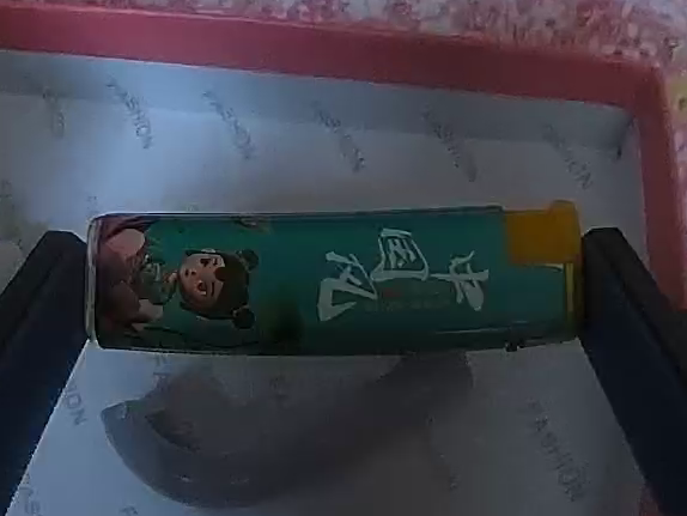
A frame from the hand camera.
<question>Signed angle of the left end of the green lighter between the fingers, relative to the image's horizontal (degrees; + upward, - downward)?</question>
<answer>-1</answer>
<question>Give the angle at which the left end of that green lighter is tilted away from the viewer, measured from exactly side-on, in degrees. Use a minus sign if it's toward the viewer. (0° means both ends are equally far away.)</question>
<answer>4</answer>
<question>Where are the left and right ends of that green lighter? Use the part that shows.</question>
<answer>x=88, y=281 and x=582, y=275</answer>
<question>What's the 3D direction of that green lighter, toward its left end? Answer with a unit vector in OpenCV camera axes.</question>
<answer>(-1.00, 0.02, 0.05)</answer>
